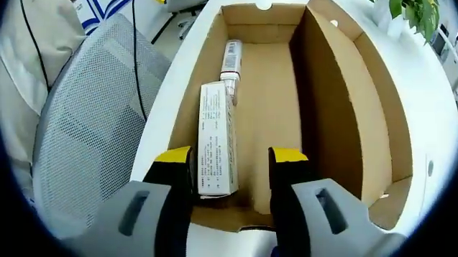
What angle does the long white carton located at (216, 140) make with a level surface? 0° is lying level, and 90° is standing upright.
3 degrees.
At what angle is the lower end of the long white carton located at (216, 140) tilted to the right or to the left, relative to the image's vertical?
Right by 3 degrees.
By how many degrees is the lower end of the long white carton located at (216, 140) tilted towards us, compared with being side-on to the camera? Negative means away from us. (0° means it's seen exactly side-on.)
16
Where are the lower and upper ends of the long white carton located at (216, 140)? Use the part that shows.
(221, 197) and (214, 81)
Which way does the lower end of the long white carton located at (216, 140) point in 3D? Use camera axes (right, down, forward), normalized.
(0.08, 0.95, -0.31)
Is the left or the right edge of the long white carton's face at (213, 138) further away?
Left.
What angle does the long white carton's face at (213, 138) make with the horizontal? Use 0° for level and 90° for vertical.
4 degrees.
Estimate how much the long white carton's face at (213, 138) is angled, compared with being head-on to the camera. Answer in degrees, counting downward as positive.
-16
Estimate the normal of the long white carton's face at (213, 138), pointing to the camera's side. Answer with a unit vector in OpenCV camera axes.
(-0.10, -0.34, -0.94)
